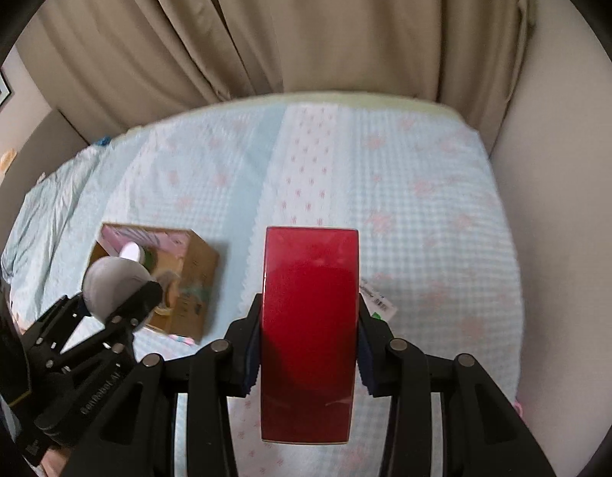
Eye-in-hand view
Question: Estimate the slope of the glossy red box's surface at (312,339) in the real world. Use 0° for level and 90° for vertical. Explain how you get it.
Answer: Normal (right, down, forward): [-0.02, -0.24, -0.97]
Up: [-0.15, -0.42, -0.89]
Result: 13°.

